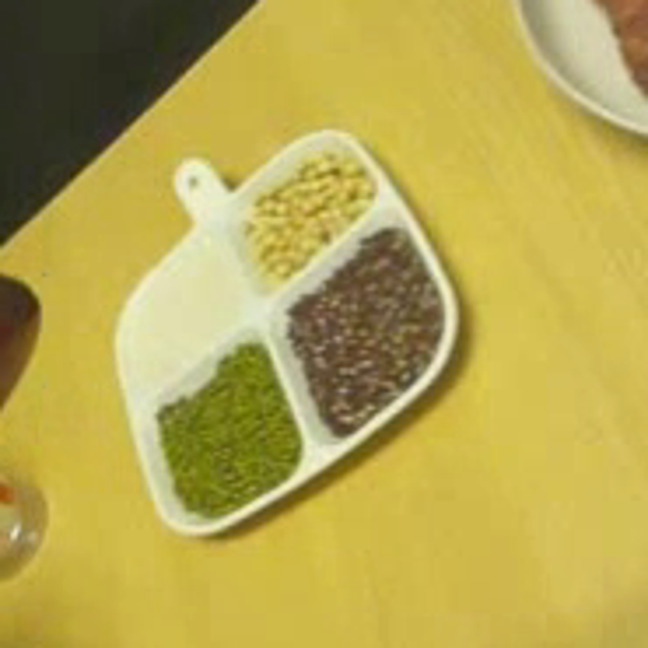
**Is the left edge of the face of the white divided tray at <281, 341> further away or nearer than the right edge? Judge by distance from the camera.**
Further away.

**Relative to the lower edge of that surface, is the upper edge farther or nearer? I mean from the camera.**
Farther.

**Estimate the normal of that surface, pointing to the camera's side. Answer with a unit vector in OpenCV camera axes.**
[-0.61, -0.33, -0.72]

